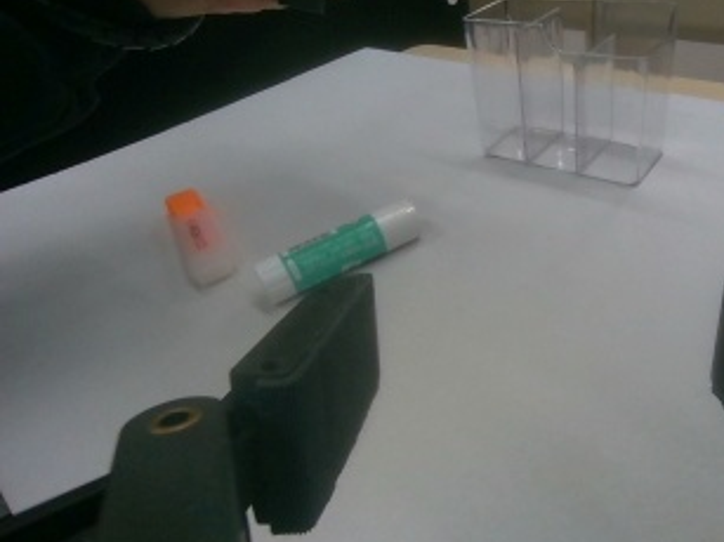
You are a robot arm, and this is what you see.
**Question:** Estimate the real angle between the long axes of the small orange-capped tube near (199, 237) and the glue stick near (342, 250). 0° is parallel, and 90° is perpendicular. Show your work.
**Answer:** Ends: lower (218, 281); upper (180, 190)
Axis, upper to lower (right, down, forward): x=0.40, y=0.55, z=-0.74
Other ends: right (417, 215); left (261, 287)
Other axis, left to right: x=0.88, y=-0.44, z=0.18
Result: 89°.

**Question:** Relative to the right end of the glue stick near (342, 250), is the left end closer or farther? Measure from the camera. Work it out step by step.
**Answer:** Ends: left (261, 287); right (417, 215)
Axis, right to left (right, down, forward): x=-0.88, y=0.44, z=-0.18
Result: Closer.

